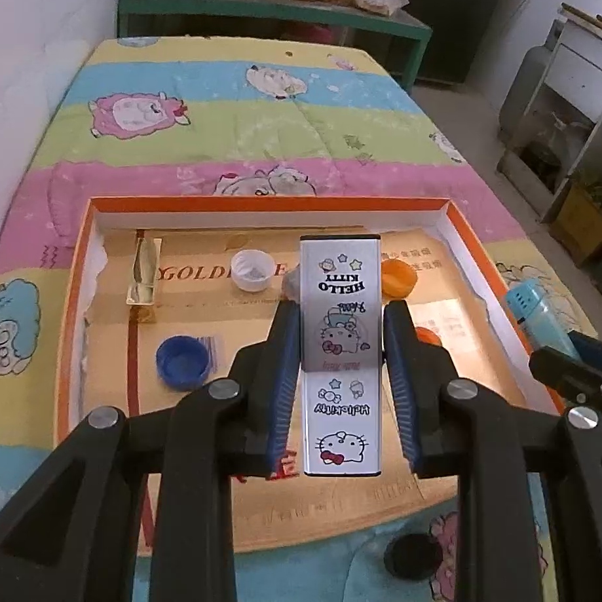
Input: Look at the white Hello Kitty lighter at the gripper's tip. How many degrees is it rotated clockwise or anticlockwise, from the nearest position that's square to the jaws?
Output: anticlockwise by 2 degrees
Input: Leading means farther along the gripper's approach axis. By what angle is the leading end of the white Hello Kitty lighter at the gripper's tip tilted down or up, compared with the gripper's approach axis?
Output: up by 61 degrees
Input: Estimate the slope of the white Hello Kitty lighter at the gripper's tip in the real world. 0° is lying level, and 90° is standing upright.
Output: 35 degrees
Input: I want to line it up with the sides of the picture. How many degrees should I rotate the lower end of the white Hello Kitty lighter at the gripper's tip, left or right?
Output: turn it left by 2 degrees
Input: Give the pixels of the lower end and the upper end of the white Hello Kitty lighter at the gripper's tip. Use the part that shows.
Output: 344,477 and 338,235
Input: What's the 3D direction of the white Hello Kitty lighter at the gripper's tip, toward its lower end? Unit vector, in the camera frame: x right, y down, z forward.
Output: (0.01, 1.00, 0.00)
